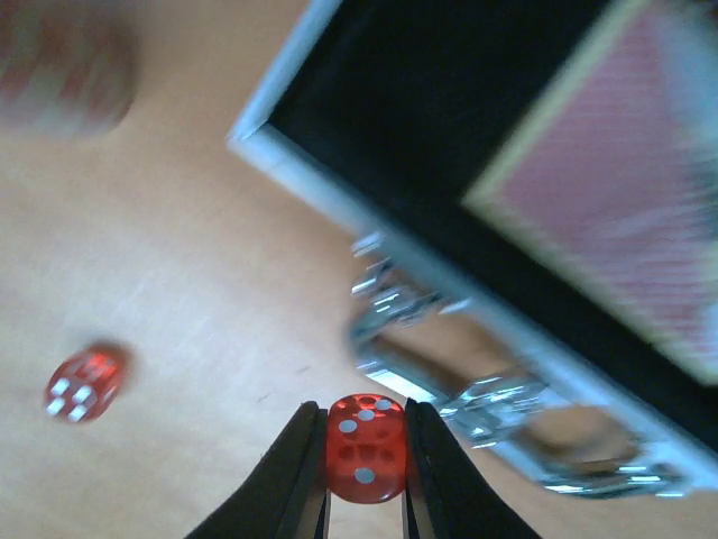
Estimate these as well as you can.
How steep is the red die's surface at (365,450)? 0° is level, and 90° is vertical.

48°

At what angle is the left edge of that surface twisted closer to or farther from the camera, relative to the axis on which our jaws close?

0°

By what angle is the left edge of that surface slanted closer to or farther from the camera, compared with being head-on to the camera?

0°

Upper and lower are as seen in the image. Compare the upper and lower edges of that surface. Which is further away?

The upper edge

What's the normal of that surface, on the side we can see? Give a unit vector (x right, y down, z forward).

(-0.01, -0.58, -0.82)

